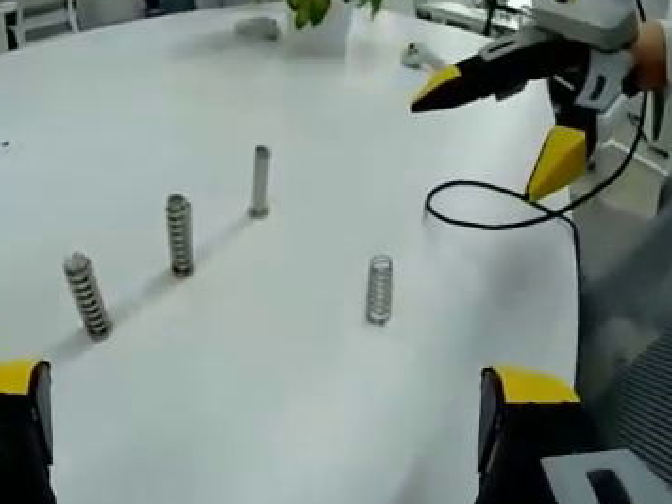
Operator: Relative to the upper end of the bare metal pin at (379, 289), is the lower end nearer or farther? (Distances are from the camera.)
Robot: Nearer.
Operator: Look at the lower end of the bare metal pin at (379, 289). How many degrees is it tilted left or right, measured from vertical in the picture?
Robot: 4° left.
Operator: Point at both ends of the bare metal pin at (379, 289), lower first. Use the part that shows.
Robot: (377, 323) and (381, 255)
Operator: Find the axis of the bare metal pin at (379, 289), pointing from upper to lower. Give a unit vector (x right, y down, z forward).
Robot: (-0.11, 0.74, -0.67)
